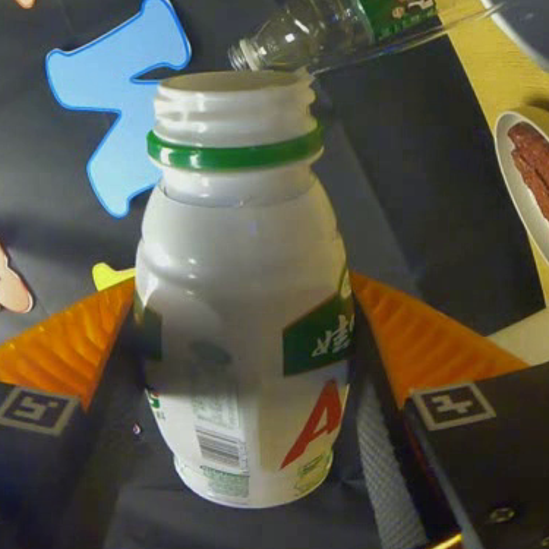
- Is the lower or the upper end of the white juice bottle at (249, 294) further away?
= Lower.
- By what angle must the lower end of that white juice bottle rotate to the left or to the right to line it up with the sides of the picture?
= Turn it left by 4 degrees.
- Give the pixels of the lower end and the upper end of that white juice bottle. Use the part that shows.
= (267, 506) and (234, 71)
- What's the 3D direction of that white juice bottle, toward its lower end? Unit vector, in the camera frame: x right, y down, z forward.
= x=0.05, y=0.92, z=0.40
